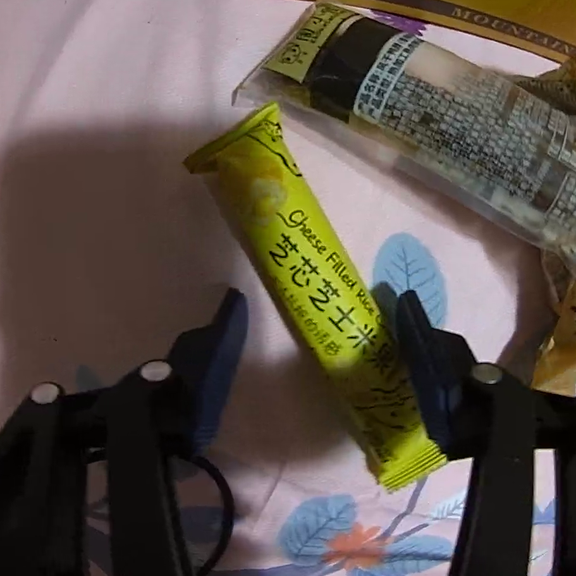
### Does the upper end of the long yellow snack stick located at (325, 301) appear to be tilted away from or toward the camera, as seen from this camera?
toward the camera

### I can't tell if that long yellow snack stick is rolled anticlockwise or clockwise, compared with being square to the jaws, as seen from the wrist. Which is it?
anticlockwise

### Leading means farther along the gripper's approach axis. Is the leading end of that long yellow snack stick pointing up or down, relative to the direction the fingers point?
up

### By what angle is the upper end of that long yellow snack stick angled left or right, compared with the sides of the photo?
28 deg left

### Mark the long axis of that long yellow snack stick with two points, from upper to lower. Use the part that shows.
(233, 121) and (423, 475)

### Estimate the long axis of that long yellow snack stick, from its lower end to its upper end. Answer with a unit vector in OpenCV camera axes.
(-0.46, -0.88, -0.08)

